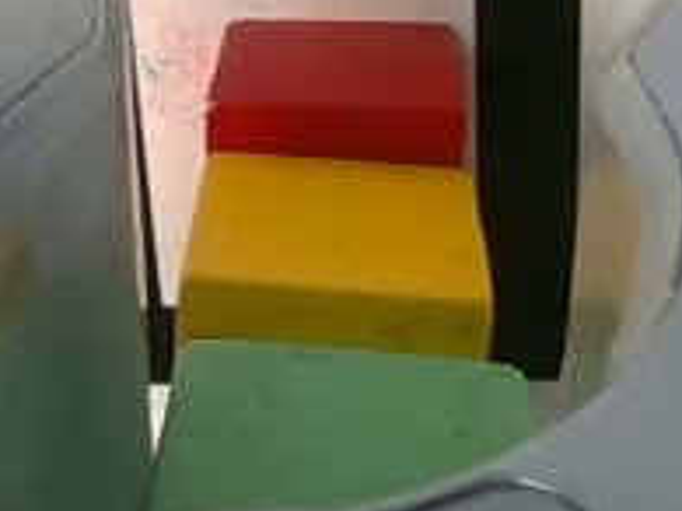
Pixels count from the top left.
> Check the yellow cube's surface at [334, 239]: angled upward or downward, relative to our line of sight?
Up.
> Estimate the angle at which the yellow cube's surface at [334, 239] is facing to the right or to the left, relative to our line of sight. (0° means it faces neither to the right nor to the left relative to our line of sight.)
8 degrees right.
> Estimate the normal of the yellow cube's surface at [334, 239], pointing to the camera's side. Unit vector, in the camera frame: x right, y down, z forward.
(0.08, -0.81, -0.58)
